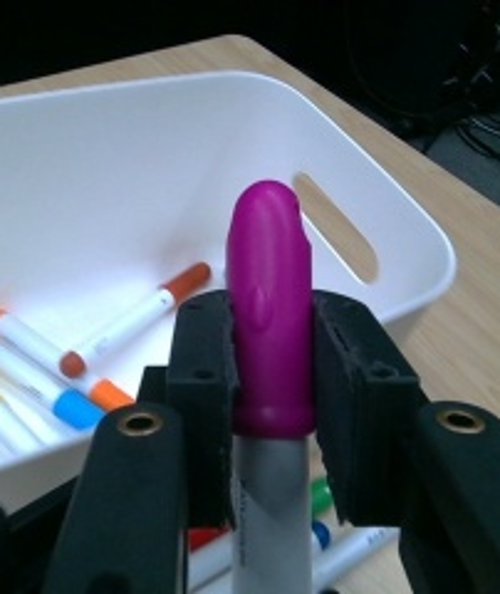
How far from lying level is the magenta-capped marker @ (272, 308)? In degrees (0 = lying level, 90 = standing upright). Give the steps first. Ends: lower (277, 436); upper (268, 181)
Axis, upper to lower (right, down, forward): [0.02, 0.97, -0.23]
Up: [0.18, -0.65, -0.74]
Result: 27°
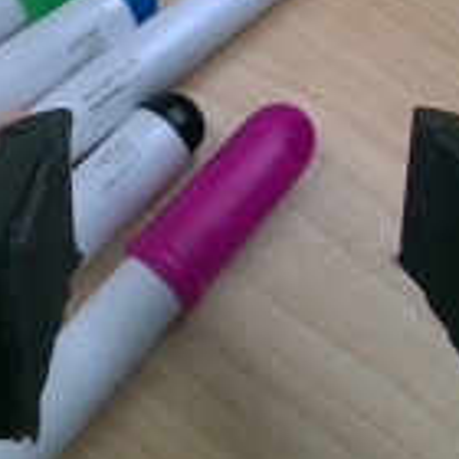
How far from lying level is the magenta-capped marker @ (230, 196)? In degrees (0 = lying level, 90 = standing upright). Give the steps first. Ends: upper (302, 112); lower (158, 281)
Axis, lower to upper (right, down, forward): [0.60, -0.72, 0.35]
Up: [0.16, -0.29, -0.94]
Result: 1°
